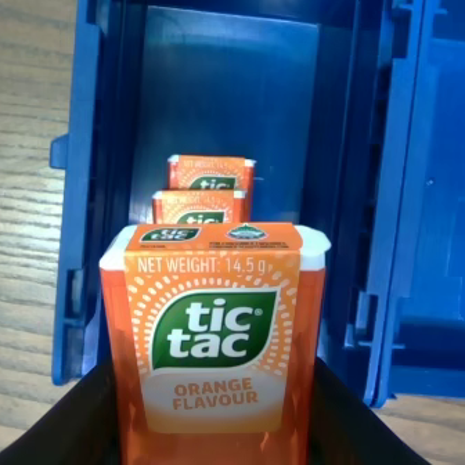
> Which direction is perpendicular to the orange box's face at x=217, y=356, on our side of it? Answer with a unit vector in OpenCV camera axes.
[0.05, 0.29, -0.96]
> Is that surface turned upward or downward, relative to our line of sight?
Down
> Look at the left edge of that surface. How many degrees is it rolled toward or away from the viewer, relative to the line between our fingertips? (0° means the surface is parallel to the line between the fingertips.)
3 degrees toward
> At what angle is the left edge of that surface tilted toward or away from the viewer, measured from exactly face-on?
1 degree toward
